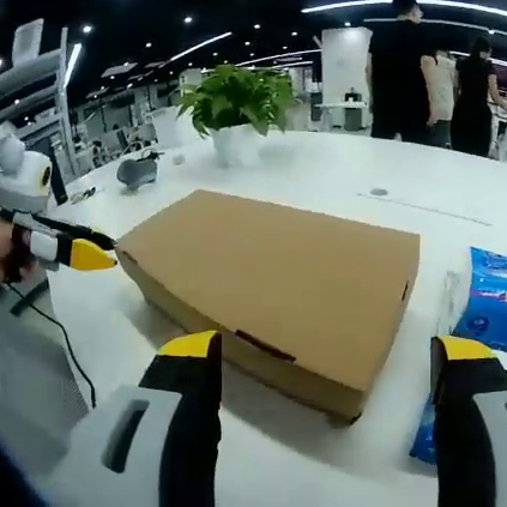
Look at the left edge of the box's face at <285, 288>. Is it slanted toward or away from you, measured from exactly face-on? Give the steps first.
Normal (right, down, forward): [-0.18, -0.80, -0.58]
Result: away from me

